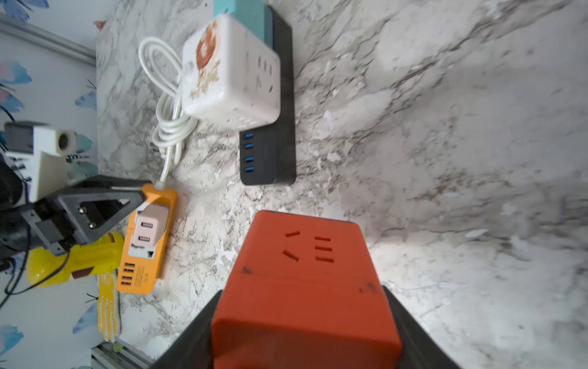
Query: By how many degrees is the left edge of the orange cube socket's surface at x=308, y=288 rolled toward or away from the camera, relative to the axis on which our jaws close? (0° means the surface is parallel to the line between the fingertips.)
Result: toward by 6°
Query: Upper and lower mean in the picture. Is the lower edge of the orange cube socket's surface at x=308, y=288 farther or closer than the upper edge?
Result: closer
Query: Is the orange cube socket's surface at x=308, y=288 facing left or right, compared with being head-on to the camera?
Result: right
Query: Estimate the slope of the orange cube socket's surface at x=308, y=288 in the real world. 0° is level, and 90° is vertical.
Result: 71°
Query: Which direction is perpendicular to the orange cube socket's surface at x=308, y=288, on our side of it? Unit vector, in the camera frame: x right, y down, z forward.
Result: (0.11, -0.89, -0.45)
